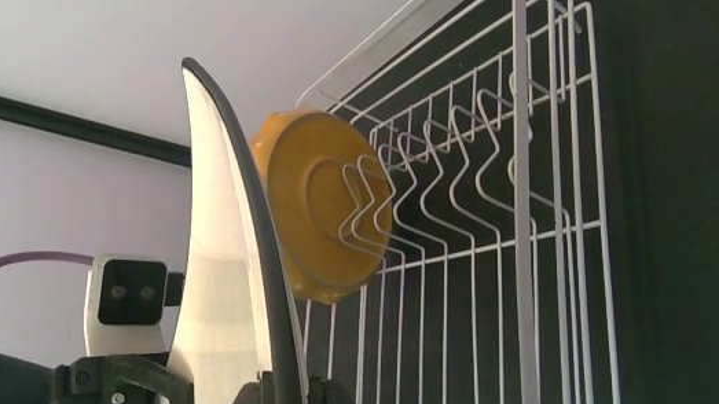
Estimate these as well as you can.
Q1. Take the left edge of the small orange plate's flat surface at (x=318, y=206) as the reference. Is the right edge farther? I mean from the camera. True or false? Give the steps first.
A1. Normal (right, down, forward): (0.69, -0.15, -0.71)
Result: True

